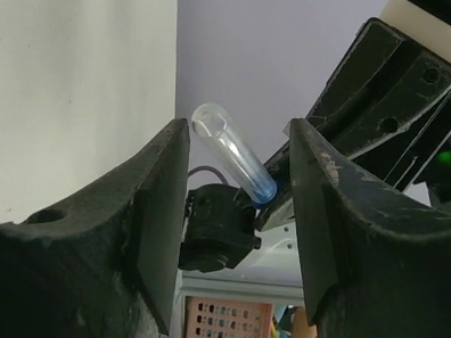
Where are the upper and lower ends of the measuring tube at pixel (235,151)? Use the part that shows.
(199,106) and (272,198)
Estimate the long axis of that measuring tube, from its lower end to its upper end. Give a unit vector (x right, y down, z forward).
x=-0.32, y=-0.35, z=-0.88
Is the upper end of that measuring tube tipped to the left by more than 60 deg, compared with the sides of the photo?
No
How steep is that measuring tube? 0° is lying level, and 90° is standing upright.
13 deg
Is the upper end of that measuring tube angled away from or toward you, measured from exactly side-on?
Toward
